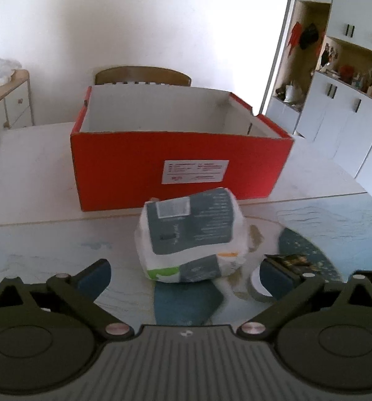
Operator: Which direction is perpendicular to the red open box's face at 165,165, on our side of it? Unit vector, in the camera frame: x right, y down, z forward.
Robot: (0.26, 0.70, -0.66)
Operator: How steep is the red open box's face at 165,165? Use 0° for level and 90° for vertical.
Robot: 87 degrees
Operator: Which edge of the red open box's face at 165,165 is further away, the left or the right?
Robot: The right edge
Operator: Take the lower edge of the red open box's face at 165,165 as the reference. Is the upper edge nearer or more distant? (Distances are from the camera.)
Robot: Nearer
